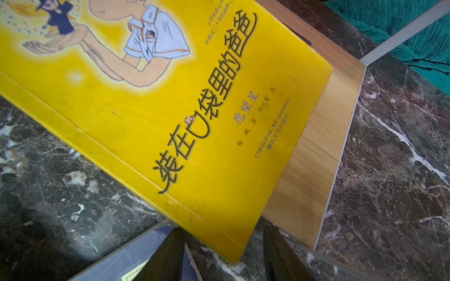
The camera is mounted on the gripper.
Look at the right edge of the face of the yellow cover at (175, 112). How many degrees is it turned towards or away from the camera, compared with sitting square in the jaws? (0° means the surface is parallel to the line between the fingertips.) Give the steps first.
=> Normal (right, down, forward): (0.18, -0.24, -0.95)
Line between the fingertips: (1.00, 0.00, 0.02)
Result: Away by 9°
